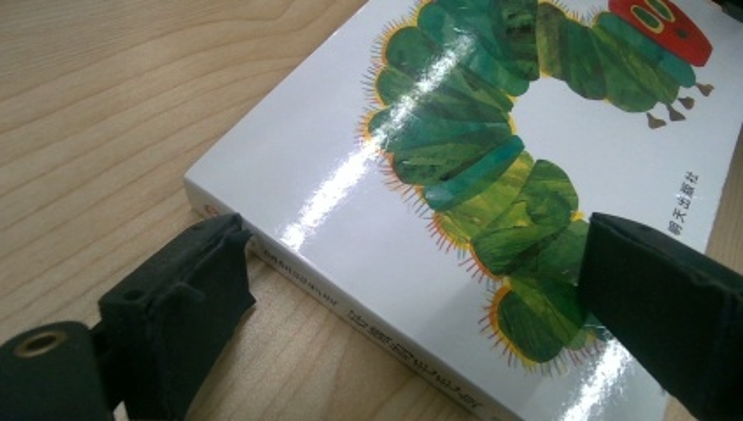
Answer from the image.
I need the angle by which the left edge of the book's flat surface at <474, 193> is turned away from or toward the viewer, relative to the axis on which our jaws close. Toward the viewer by 10 deg
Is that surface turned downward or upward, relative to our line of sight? Upward
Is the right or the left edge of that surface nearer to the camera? The left edge
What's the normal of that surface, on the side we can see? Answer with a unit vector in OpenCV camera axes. [0.18, -0.39, -0.90]
